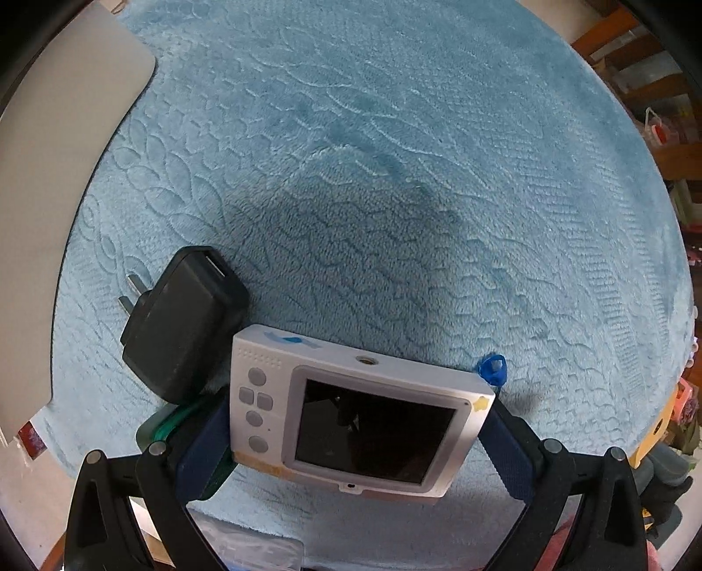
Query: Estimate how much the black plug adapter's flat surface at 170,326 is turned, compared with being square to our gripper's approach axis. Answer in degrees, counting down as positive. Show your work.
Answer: Normal (right, down, forward): x=0.00, y=0.01, z=-1.00
Fingers: x=0.01, y=-0.17, z=0.99
Result: -9
